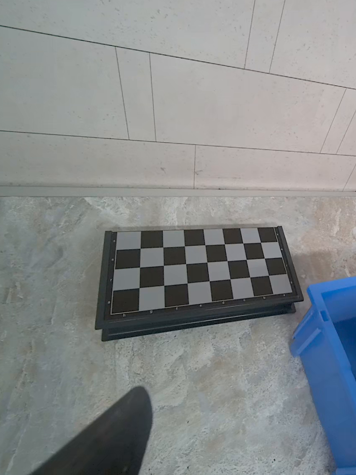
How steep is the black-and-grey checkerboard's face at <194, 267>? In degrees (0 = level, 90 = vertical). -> 1 degree
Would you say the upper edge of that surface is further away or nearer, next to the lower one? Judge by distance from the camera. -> Further away
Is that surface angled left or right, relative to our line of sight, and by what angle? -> 0 degrees
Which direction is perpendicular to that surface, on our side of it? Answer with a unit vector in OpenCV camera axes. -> (-0.03, -0.60, -0.80)
